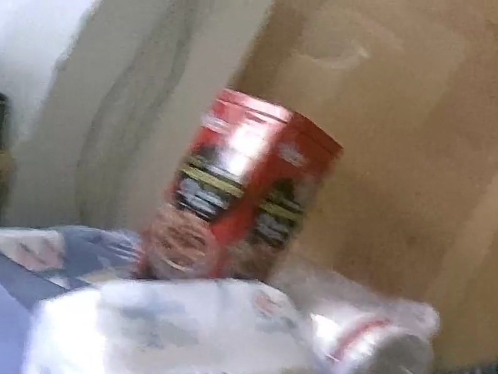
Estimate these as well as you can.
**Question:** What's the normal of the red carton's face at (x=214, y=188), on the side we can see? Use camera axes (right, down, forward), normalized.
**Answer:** x=-0.53, y=-0.27, z=-0.80

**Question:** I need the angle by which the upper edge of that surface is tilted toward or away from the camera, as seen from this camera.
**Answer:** away from the camera by 18 degrees

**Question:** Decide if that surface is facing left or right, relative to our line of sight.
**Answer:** left

